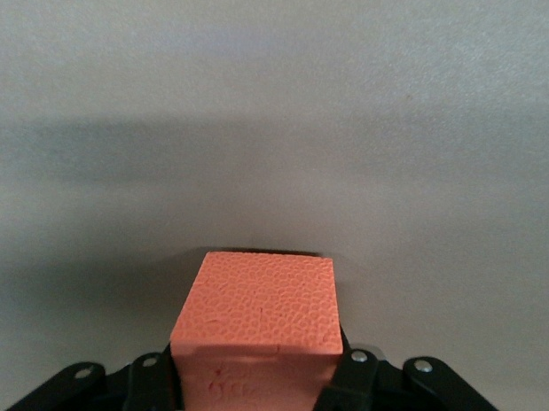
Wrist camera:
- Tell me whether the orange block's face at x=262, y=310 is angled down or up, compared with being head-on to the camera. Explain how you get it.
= Normal (right, down, forward): (0.04, -0.91, -0.42)
Result: Up.
